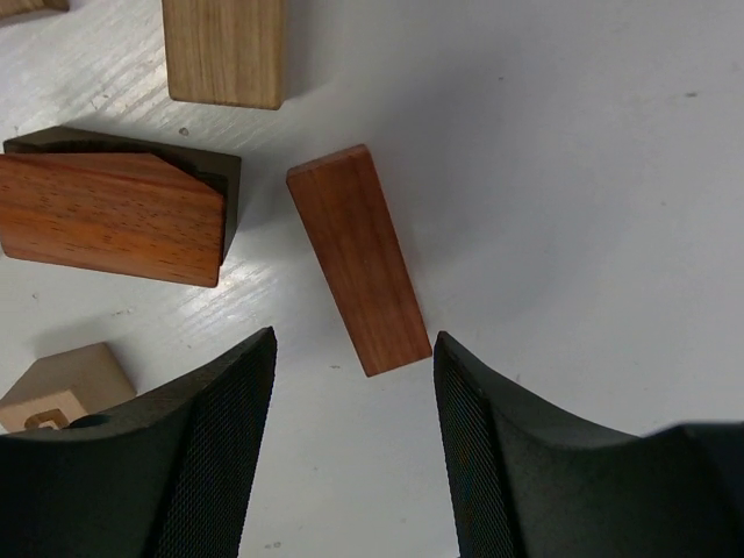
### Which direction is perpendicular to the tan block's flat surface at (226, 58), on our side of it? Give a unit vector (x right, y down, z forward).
x=0.11, y=0.45, z=-0.88

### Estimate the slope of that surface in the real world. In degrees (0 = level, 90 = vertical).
1 deg.

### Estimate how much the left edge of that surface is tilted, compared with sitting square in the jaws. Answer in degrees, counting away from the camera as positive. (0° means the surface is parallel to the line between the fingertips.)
-7

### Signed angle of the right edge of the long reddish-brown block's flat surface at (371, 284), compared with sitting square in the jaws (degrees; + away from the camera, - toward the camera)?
7

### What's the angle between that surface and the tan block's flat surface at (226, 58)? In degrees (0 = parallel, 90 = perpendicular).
1 deg.

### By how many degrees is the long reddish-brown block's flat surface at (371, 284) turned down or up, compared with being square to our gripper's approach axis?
22 deg up.

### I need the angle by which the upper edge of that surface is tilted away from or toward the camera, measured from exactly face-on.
29 deg toward.

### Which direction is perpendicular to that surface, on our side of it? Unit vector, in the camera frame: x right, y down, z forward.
x=0.12, y=0.47, z=-0.87

